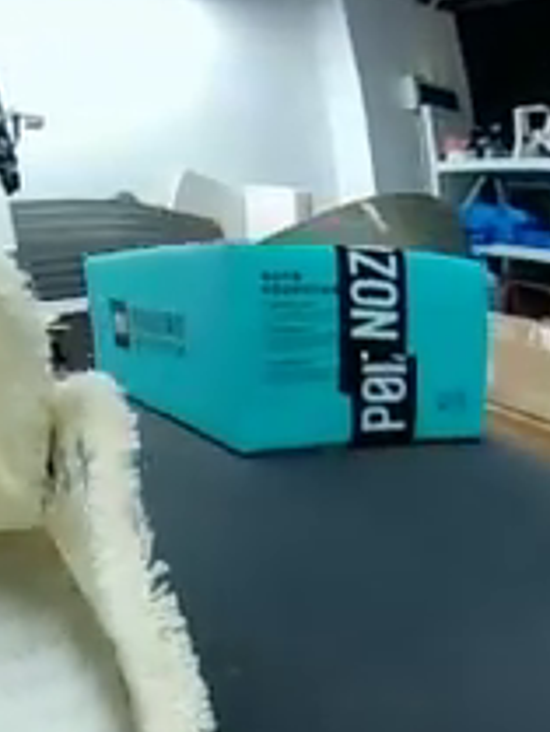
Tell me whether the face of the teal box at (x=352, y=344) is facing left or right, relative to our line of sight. Right.
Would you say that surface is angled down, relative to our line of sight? Yes.
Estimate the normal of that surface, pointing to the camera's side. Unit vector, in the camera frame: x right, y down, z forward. x=0.49, y=0.14, z=-0.86
